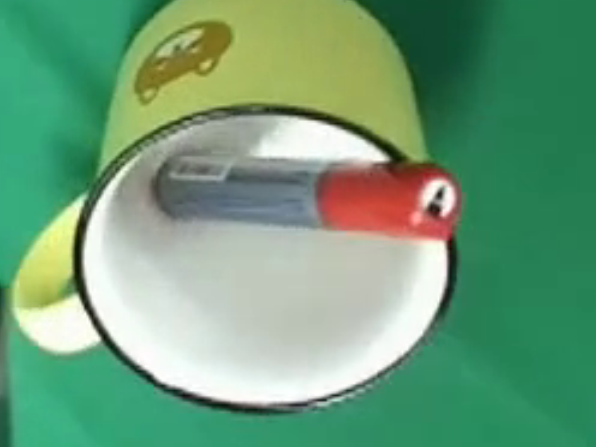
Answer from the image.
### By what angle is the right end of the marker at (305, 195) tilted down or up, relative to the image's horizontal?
Down by 3°.

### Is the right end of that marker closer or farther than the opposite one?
Closer.

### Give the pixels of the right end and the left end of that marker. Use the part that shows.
(460, 204) and (152, 187)

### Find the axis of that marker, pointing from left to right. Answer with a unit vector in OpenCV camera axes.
[0.62, 0.04, -0.78]

